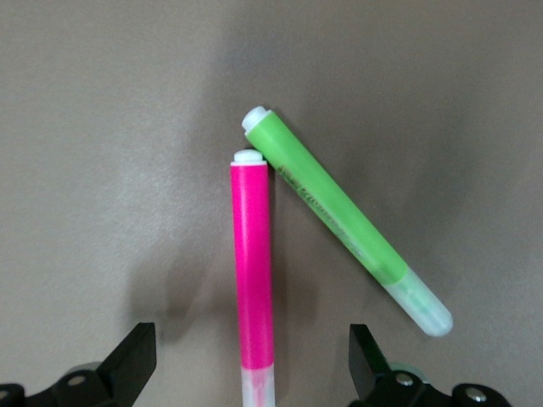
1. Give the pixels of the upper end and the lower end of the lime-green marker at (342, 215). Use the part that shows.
(248, 113) and (447, 332)
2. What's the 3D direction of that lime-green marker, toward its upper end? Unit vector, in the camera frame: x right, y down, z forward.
(-0.68, -0.72, -0.12)
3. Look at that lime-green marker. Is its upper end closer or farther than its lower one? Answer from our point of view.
Closer
